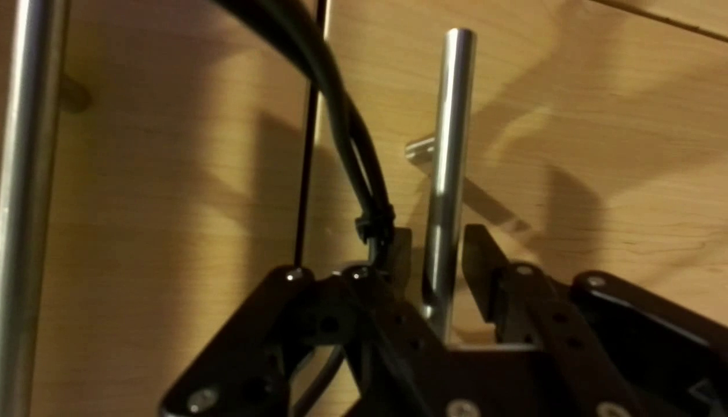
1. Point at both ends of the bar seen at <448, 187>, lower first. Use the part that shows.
<436, 339> and <461, 28>
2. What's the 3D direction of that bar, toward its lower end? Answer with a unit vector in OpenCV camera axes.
(-0.08, 1.00, -0.02)
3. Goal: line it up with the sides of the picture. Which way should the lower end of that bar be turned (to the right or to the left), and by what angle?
turn it to the right by 4°
